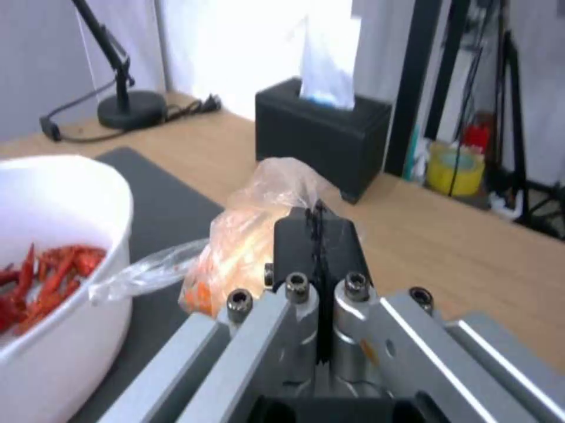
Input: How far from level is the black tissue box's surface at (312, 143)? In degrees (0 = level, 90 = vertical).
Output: 90°
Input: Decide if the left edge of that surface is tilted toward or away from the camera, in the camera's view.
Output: Away
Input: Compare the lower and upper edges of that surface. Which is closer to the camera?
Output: Upper
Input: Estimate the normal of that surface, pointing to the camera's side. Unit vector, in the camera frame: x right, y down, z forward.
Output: x=-0.58, y=0.44, z=-0.69
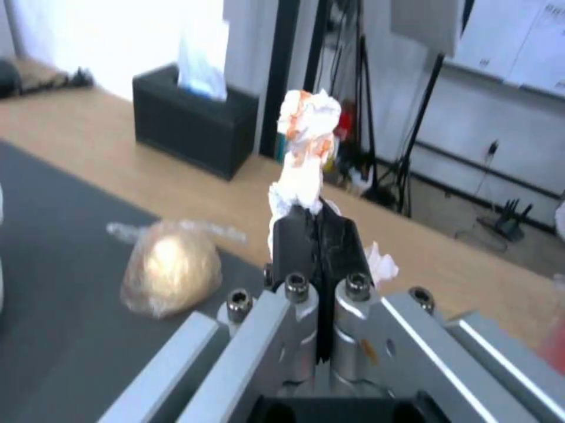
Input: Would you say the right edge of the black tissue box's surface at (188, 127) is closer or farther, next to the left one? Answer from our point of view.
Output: Closer
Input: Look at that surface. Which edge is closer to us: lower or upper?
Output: Upper
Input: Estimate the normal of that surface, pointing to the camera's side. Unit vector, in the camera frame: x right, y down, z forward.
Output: x=-0.29, y=0.51, z=-0.81
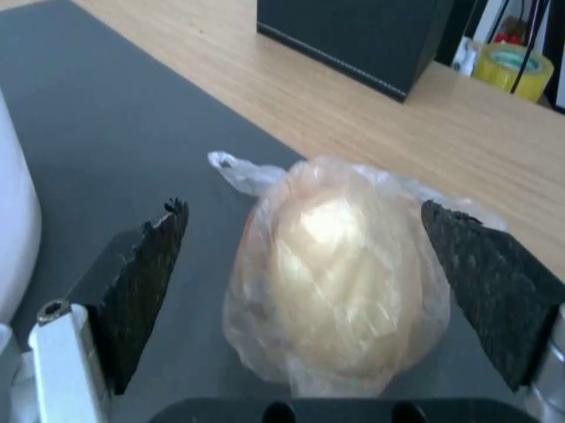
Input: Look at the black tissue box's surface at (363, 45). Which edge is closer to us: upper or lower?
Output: Upper
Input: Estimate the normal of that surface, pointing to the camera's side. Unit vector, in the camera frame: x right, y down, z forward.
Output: x=-0.59, y=0.56, z=-0.58
